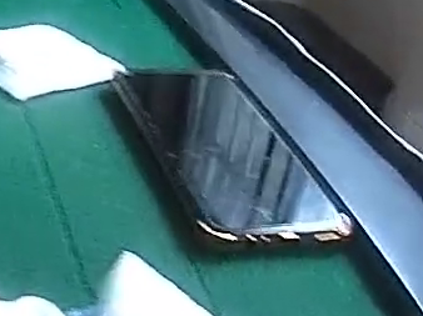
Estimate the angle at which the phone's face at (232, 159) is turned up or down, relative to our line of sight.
61 deg up.
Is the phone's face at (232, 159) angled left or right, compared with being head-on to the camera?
Right.
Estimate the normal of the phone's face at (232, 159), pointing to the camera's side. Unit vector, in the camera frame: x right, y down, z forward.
(0.21, -0.85, -0.48)
